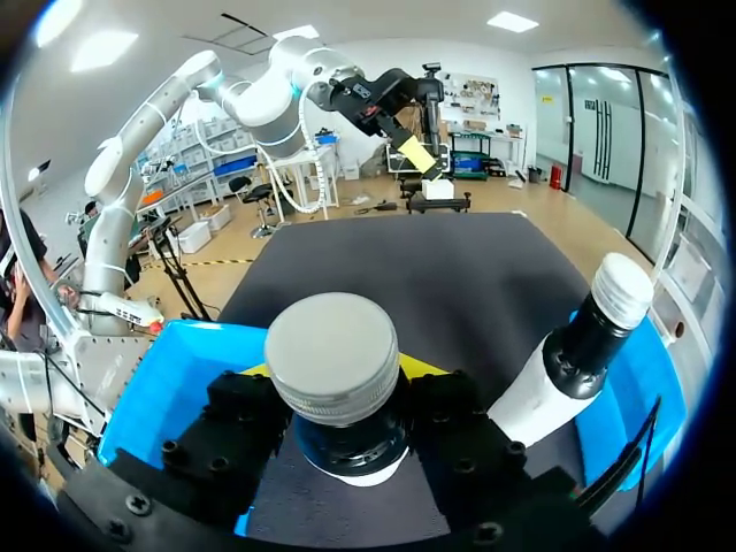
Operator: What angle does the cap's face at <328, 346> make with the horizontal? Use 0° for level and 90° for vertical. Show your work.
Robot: Normal (right, down, forward): [-0.01, -0.69, -0.73]
Up: [-0.08, -0.79, -0.61]
Result: 10 degrees.
